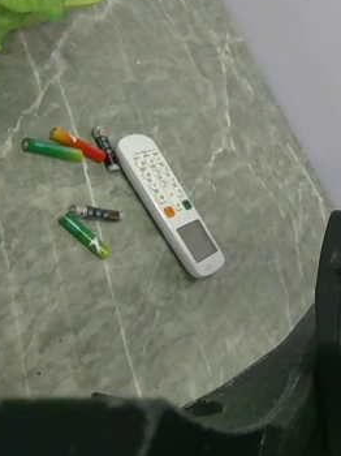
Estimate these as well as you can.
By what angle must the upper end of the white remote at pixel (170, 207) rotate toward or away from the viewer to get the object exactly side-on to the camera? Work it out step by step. Ends: upper (127, 135); lower (210, 274)
Axis, lower to upper (right, down, forward): x=-0.49, y=-0.87, z=0.06
Result: Turn it toward the viewer by 5 degrees.
